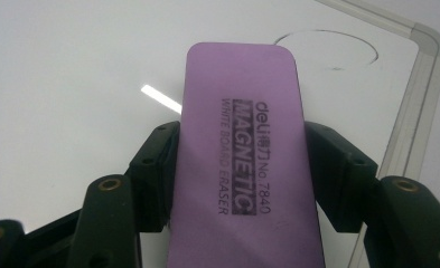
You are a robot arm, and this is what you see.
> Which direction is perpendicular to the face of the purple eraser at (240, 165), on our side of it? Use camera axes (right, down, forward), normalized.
x=-0.01, y=-0.43, z=-0.90
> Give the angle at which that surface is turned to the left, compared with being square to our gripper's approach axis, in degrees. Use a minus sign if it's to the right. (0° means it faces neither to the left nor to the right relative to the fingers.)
1
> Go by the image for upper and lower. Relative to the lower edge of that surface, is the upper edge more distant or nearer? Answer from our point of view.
More distant
